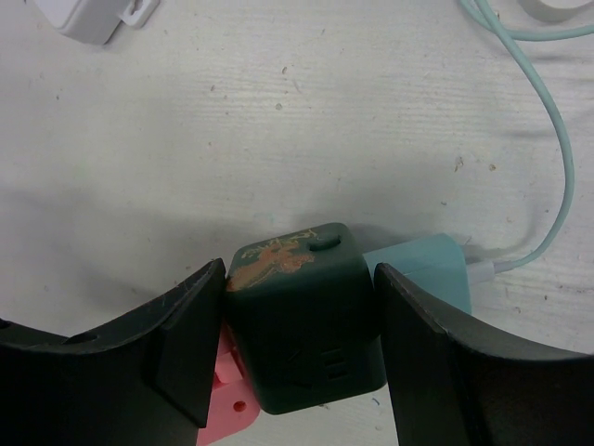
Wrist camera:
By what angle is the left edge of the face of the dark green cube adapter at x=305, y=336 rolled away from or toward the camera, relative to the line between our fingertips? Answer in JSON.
{"direction": "toward", "degrees": 3}

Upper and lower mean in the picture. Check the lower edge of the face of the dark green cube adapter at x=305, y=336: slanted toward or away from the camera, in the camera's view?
away

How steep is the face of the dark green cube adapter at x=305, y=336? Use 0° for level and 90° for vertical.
21°

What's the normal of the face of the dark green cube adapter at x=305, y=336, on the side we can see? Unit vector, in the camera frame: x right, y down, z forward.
x=0.03, y=0.24, z=-0.97

